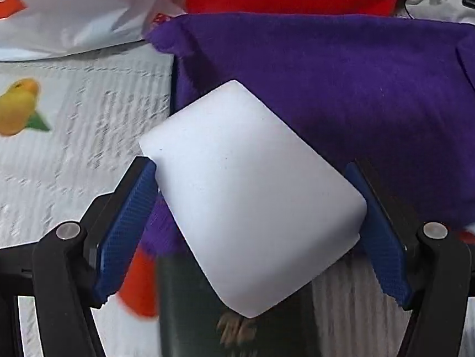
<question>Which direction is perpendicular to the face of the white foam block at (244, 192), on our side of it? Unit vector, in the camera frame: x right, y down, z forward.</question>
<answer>(-0.26, -0.48, -0.84)</answer>
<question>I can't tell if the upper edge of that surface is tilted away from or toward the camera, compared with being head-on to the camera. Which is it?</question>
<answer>away from the camera</answer>
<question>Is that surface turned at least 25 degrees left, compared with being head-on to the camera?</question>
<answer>nope</answer>
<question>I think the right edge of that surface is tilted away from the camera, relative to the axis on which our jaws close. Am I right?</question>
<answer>nope</answer>
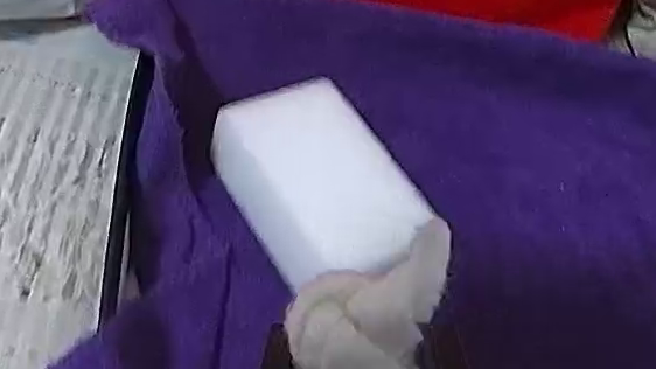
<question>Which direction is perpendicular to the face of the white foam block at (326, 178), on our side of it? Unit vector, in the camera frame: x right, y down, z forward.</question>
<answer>(0.24, -0.58, -0.78)</answer>
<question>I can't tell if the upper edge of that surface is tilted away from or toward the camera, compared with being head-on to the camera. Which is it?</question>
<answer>away from the camera</answer>
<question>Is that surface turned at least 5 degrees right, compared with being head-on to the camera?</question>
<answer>yep</answer>
